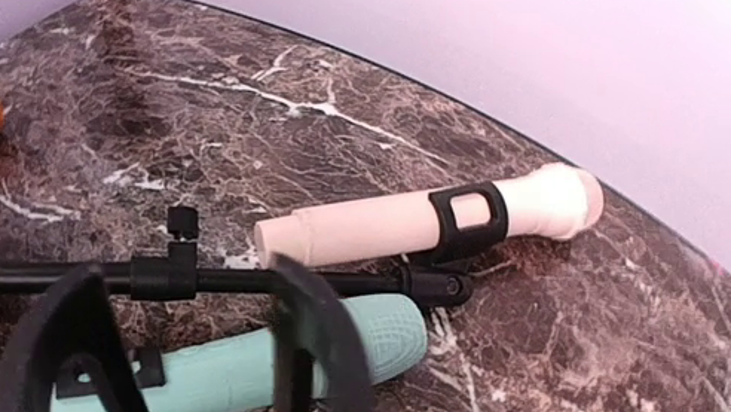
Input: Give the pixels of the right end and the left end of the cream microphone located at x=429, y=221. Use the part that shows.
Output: x=603, y=200 and x=256, y=248
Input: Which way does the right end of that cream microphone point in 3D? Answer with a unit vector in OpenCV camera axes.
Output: [0.92, -0.13, 0.36]
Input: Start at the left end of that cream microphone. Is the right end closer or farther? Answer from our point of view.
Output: farther
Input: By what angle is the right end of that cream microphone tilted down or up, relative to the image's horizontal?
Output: 8 degrees up
